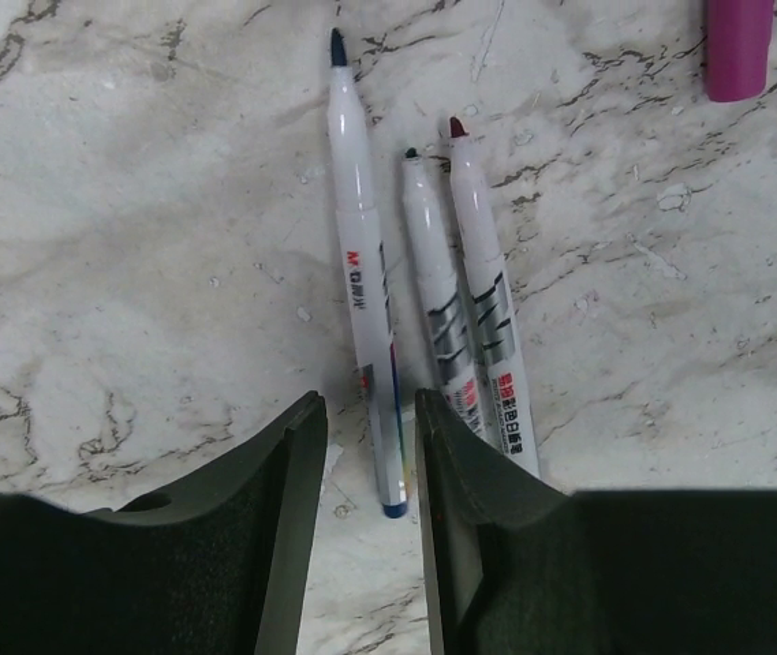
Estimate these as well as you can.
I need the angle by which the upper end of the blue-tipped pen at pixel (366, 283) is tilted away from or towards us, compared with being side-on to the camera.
23° towards us
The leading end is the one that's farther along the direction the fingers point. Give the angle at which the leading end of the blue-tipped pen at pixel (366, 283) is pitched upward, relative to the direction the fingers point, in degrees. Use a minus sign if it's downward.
65
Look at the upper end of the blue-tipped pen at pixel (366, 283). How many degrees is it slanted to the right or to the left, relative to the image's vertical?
8° to the left
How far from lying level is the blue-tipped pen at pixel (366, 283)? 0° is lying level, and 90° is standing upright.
5°
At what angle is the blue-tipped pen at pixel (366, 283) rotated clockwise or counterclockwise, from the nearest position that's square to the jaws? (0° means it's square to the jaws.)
6° counterclockwise
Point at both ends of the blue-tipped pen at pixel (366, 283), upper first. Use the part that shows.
(332, 29) and (397, 517)
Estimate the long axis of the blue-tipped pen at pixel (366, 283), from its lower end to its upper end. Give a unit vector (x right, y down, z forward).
(-0.11, -0.91, -0.41)
